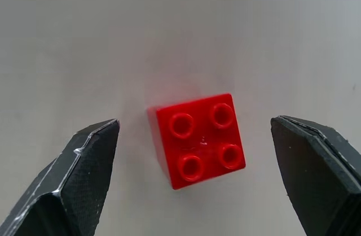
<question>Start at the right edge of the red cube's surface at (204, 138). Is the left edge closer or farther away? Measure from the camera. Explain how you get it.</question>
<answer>Normal (right, down, forward): (0.24, 0.02, -0.97)
Result: closer</answer>
